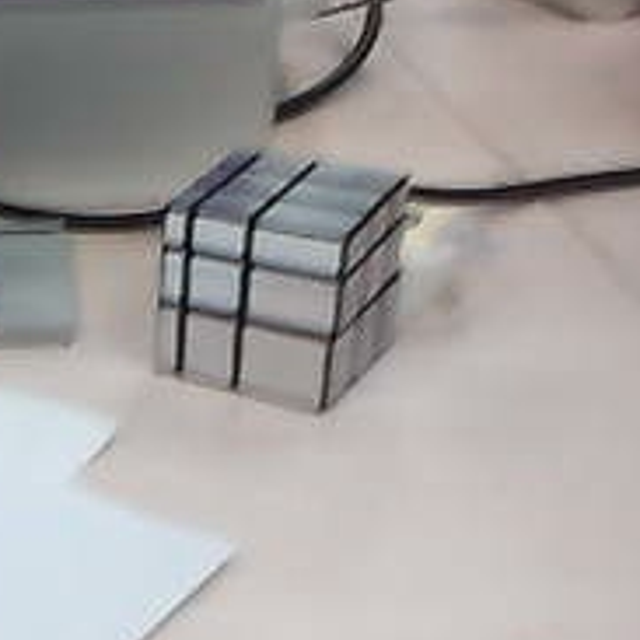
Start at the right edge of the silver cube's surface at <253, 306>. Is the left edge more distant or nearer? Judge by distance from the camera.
More distant
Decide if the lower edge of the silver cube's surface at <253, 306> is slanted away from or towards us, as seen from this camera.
Away from us
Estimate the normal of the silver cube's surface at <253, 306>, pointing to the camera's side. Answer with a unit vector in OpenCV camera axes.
x=-0.36, y=0.36, z=-0.86
